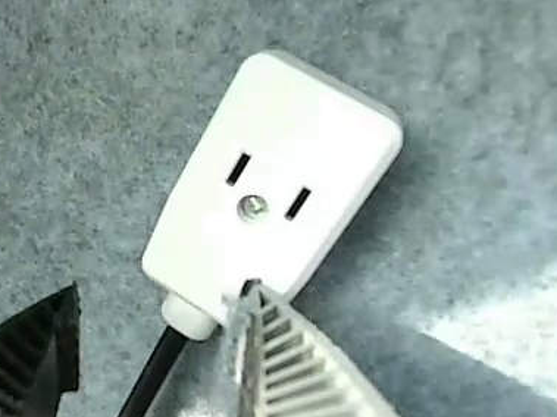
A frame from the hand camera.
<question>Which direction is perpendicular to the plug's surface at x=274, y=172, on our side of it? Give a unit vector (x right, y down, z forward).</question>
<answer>(-0.16, 0.16, -0.97)</answer>
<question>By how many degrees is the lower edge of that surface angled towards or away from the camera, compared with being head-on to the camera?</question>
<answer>away from the camera by 6°</answer>
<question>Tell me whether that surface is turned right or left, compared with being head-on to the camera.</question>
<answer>left</answer>
